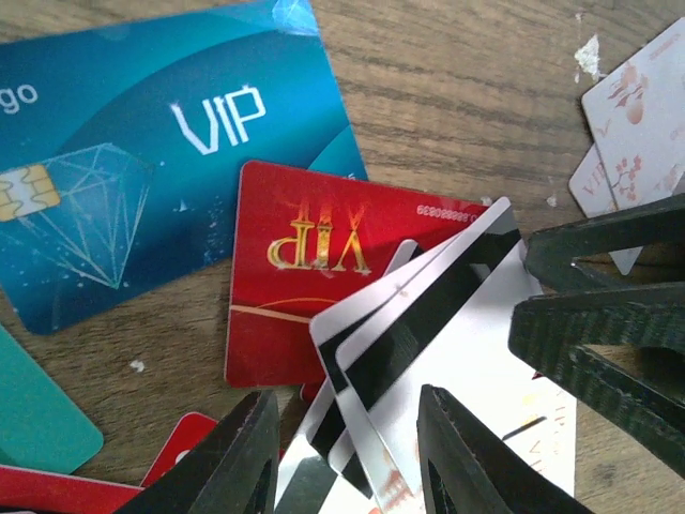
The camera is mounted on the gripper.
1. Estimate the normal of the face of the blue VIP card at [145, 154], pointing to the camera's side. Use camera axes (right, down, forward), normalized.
x=0.45, y=0.03, z=-0.89
